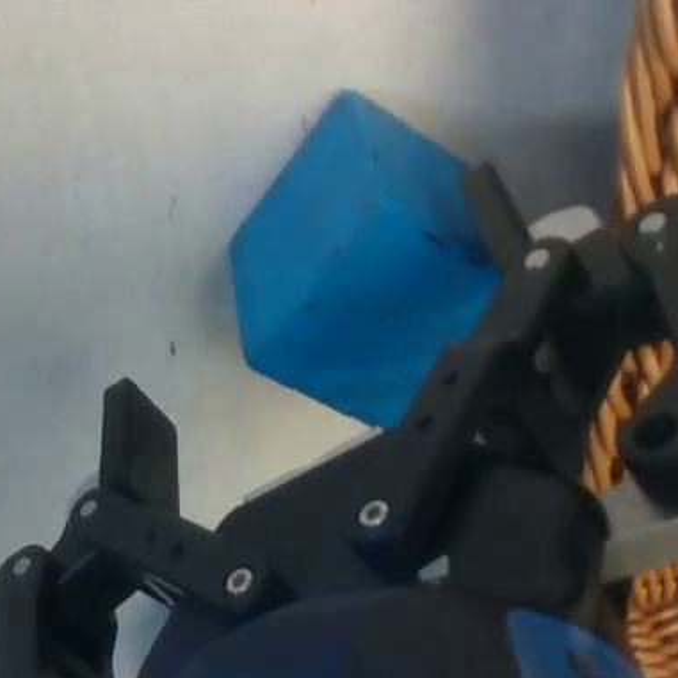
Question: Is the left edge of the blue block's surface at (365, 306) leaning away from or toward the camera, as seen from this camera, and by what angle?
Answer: 4° toward

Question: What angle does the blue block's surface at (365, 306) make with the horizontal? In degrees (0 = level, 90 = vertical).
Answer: 12°

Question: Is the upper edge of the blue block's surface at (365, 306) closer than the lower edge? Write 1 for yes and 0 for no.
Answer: 1

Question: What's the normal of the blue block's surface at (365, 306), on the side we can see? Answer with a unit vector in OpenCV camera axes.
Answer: [0.03, 0.68, -0.73]

